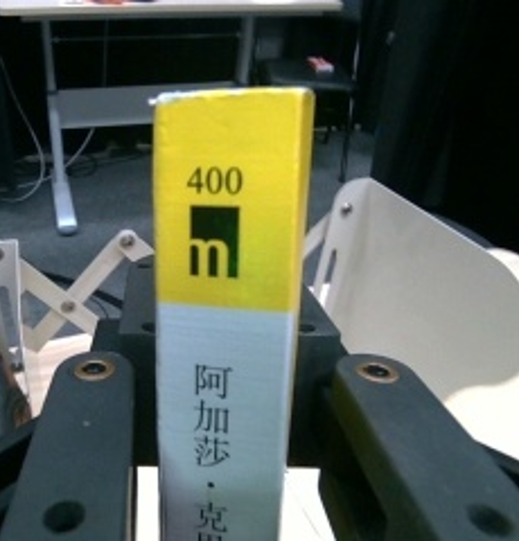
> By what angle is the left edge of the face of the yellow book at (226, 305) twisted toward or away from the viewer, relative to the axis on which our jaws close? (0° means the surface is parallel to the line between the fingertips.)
Away by 9 degrees.
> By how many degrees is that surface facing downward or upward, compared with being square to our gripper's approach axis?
Up by 2 degrees.
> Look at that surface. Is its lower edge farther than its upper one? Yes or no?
Yes.
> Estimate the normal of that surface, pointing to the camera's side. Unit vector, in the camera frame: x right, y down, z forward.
x=0.02, y=0.27, z=-0.96
